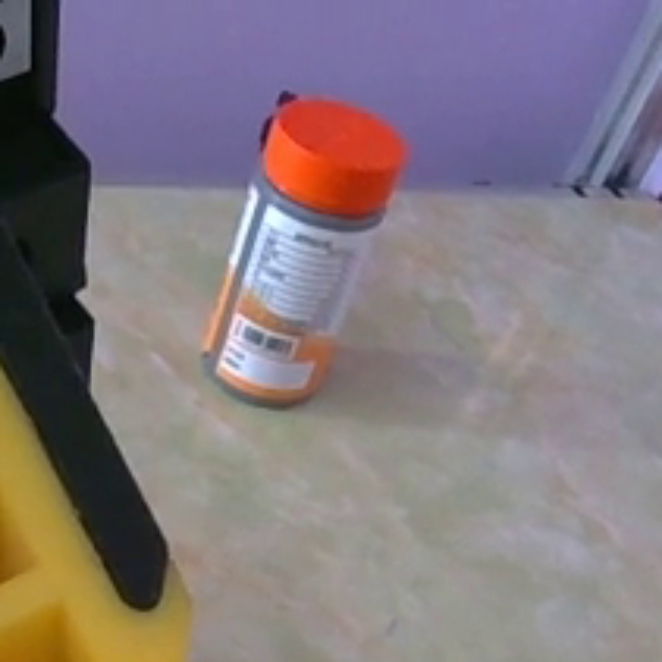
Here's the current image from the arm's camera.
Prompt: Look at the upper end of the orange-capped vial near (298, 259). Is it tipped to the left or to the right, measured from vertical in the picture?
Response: to the right

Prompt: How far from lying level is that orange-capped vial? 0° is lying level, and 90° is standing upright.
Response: 88°

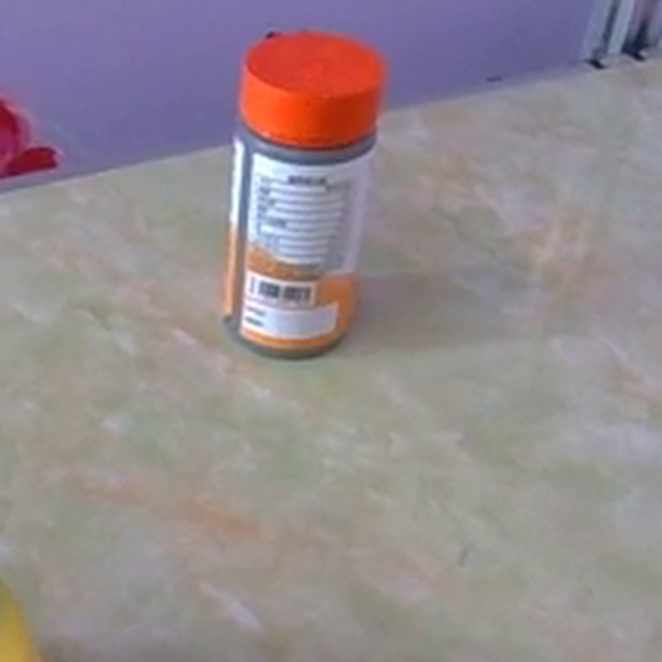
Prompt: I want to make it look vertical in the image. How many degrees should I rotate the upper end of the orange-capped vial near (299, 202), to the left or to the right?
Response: turn it 6° to the left

